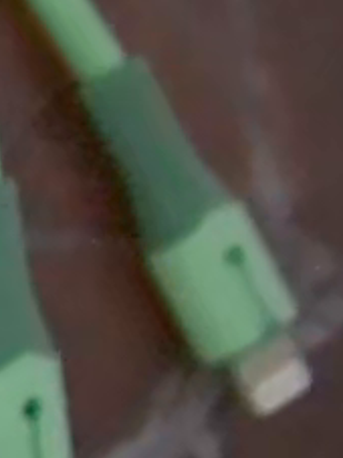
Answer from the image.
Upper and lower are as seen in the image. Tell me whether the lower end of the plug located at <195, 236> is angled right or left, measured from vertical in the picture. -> right
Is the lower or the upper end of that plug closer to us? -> the upper end
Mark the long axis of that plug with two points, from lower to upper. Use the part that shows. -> <284, 408> and <108, 68>
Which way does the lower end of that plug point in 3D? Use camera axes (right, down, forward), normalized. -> [0.42, 0.89, 0.19]
